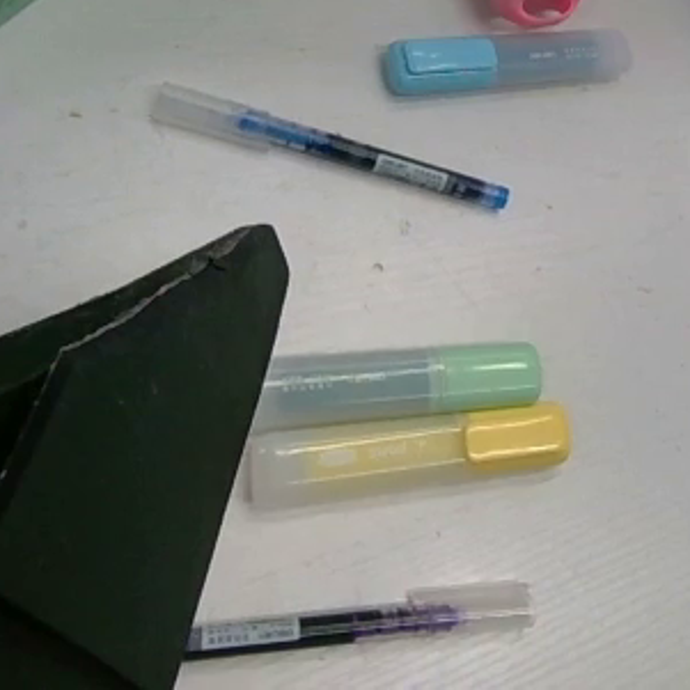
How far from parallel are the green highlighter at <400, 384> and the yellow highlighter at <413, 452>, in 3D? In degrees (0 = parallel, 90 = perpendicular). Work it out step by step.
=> Ends: right <540, 374>; left <252, 394>
Axis, left to right (right, down, forward): (0.99, -0.04, 0.10)
Other ends: right <568, 432>; left <250, 472>
Other axis, left to right: (0.99, -0.06, 0.13)
Result: 2°
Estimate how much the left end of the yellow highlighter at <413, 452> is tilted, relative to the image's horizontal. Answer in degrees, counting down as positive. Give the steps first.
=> Ends: left <250, 472>; right <568, 432>
Result: 7
